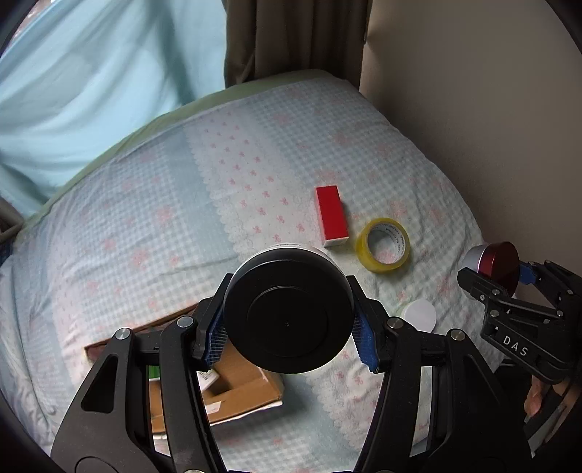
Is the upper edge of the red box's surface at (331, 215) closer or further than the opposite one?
Further.
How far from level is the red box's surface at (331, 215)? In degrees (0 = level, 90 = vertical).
2°.
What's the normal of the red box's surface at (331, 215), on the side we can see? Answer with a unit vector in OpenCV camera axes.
[0.00, -0.30, -0.96]
